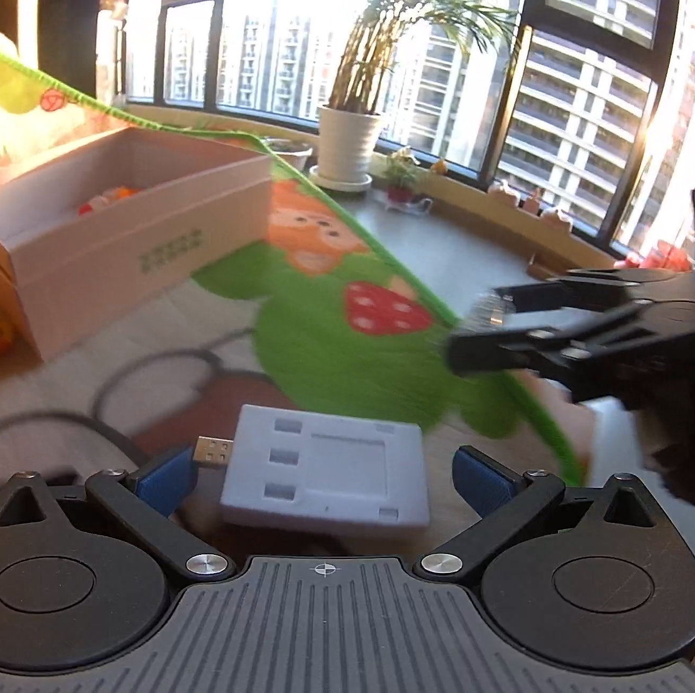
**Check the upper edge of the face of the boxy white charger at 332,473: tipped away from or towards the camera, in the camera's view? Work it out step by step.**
Normal (right, down, forward): [0.11, -0.72, -0.68]
Result: away

